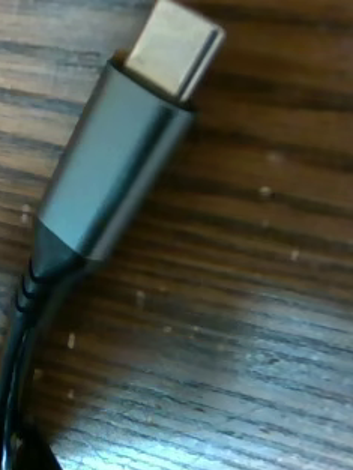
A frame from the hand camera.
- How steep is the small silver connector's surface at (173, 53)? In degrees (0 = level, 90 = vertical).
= 9°
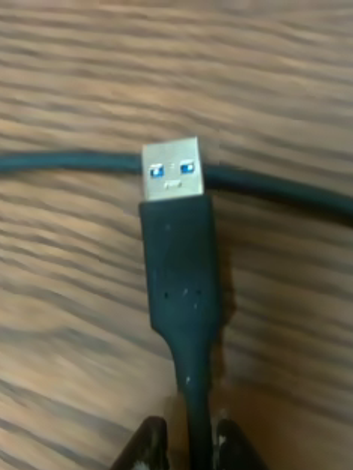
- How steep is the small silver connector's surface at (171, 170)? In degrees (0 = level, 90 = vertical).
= 15°
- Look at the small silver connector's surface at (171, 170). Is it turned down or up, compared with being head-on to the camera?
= Up
